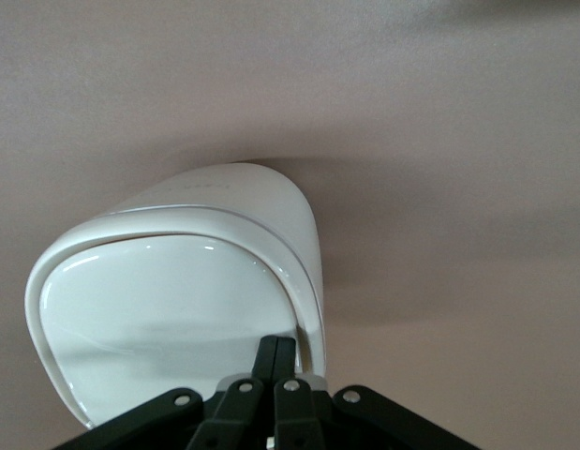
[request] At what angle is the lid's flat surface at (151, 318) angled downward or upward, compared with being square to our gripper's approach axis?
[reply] downward by 13°
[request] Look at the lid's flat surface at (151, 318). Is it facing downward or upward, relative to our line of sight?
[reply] downward
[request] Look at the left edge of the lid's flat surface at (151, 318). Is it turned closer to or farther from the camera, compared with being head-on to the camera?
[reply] farther from the camera
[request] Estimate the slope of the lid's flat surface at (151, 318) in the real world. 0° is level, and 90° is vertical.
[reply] 2°
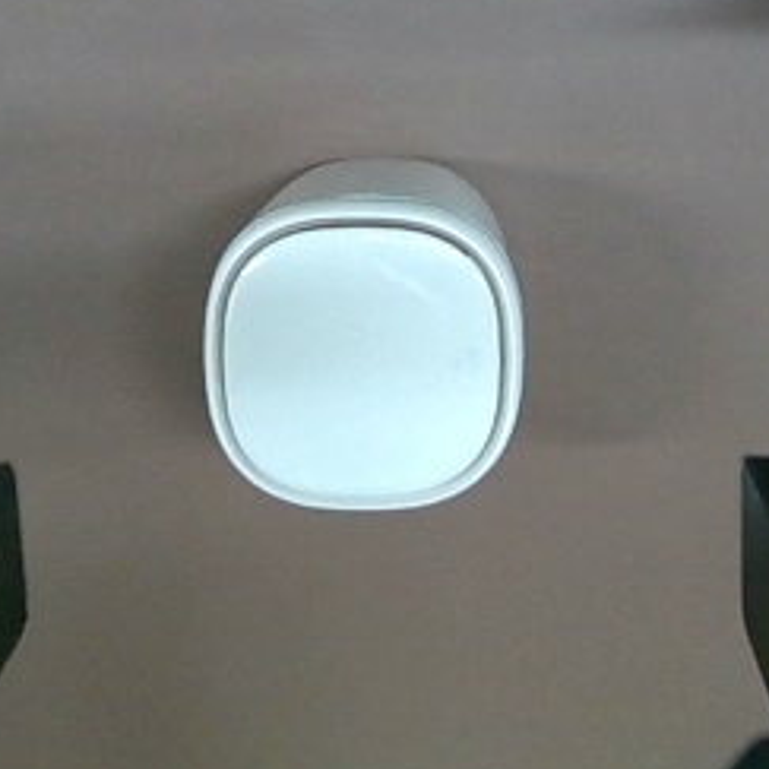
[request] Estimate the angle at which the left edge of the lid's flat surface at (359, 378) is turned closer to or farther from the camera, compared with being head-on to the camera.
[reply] farther from the camera by 3°
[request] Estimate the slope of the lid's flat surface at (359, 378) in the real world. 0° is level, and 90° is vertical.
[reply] 2°
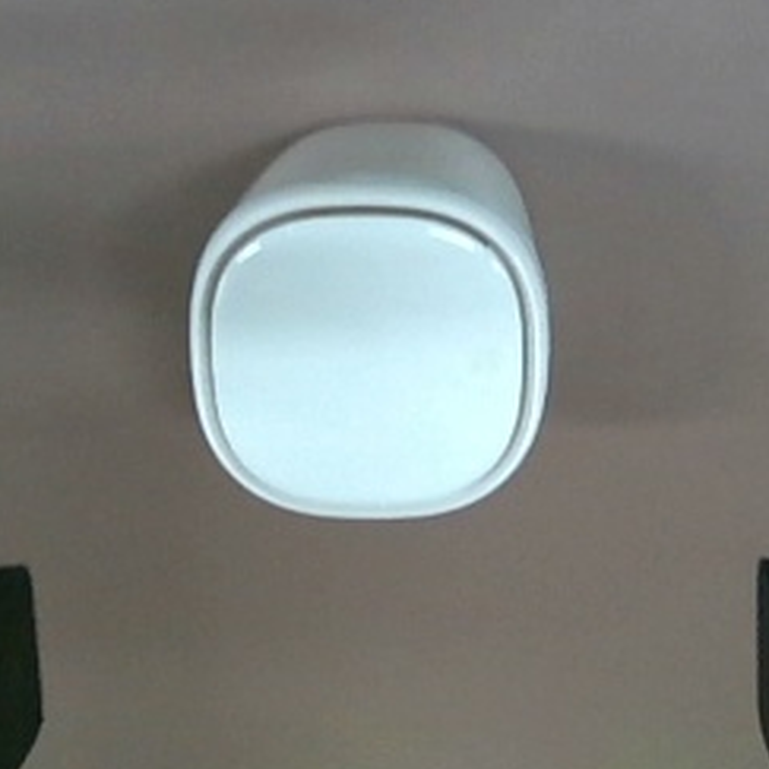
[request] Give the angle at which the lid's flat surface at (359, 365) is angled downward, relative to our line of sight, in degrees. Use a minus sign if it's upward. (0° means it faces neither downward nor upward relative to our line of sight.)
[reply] 24
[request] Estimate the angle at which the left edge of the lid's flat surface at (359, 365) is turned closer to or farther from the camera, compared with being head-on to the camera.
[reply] farther from the camera by 5°
